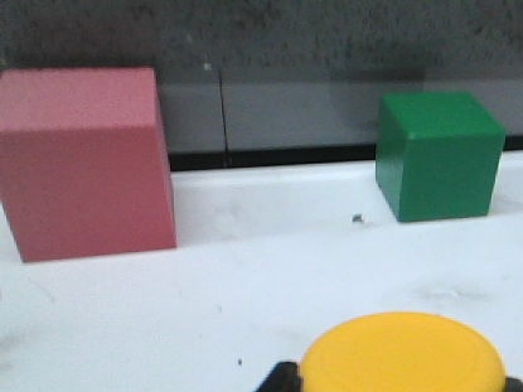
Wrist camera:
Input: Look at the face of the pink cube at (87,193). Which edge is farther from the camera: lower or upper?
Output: The lower edge
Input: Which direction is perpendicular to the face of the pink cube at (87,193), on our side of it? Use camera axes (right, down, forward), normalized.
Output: (0.12, 0.53, -0.84)
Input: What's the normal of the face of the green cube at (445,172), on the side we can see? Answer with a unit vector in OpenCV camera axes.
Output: (0.06, 0.50, -0.86)
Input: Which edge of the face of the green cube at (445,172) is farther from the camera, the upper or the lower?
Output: The lower edge
